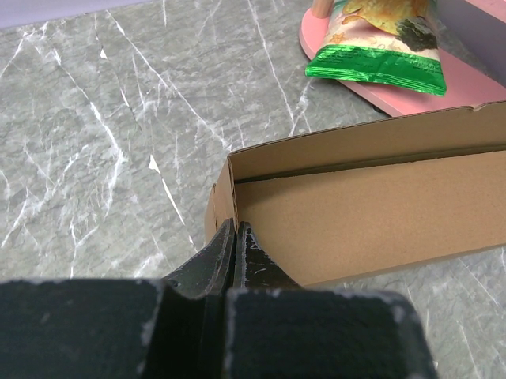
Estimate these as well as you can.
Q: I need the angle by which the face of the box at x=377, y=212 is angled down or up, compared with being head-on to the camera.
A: 17 deg up
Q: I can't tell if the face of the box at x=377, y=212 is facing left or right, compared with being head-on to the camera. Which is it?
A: right
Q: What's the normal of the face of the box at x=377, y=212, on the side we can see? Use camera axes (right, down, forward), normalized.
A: x=0.09, y=-0.33, z=-0.94
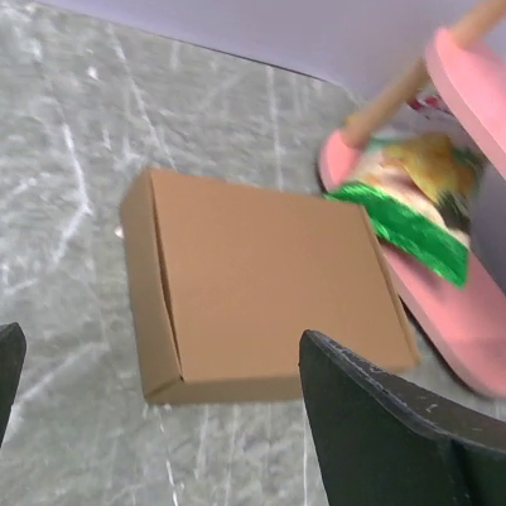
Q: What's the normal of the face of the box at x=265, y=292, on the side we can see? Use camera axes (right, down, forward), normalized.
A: x=0.56, y=-0.44, z=-0.70
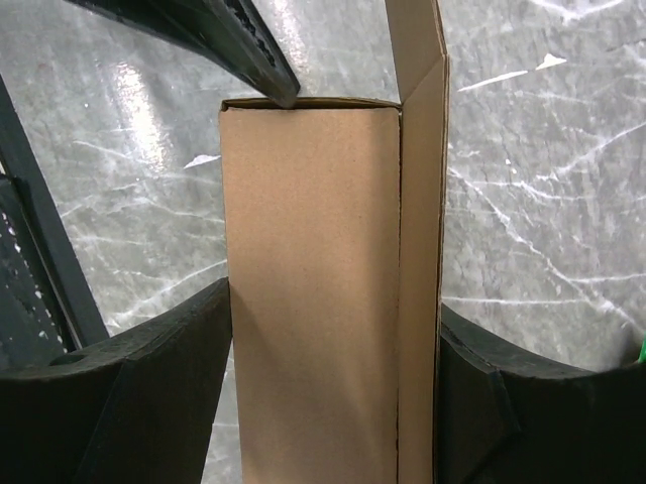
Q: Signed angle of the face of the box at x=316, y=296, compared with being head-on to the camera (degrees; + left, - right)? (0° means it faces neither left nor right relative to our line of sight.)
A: 1
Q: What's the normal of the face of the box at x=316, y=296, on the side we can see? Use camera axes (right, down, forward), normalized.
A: x=0.00, y=0.15, z=-0.99
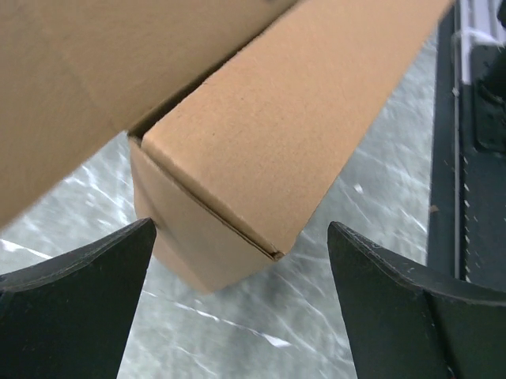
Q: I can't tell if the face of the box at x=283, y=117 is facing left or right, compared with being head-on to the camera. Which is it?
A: right
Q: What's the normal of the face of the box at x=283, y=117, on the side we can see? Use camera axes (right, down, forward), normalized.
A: x=0.30, y=-0.33, z=-0.90
